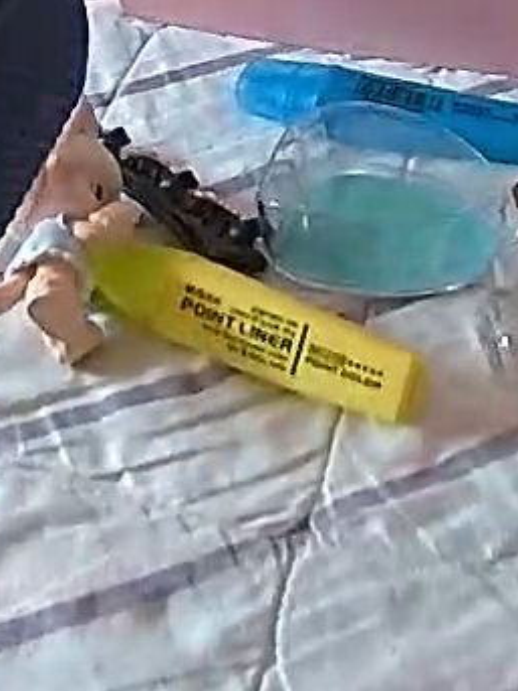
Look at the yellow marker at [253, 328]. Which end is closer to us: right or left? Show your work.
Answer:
Ends: left [92, 254]; right [418, 392]
Axis, right to left (right, down, forward): x=-0.83, y=-0.35, z=0.43
Result: Right
